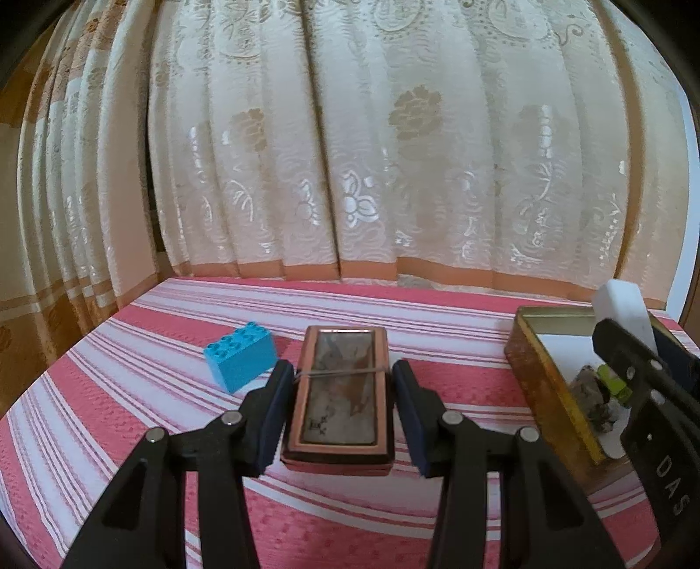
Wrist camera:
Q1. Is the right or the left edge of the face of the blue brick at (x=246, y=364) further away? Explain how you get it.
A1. Normal (right, down, forward): (0.79, 0.20, -0.58)
Result: right

